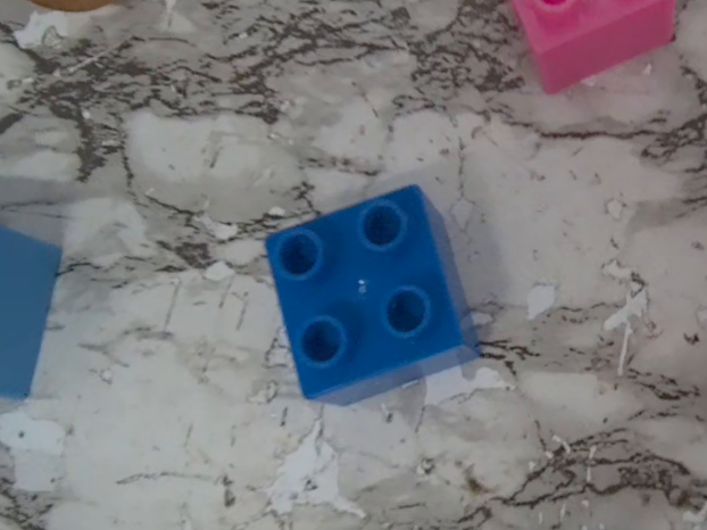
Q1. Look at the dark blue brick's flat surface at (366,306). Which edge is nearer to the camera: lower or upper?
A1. lower

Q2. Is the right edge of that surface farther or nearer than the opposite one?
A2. nearer

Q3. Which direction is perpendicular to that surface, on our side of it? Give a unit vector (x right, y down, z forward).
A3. [-0.32, -0.26, -0.91]

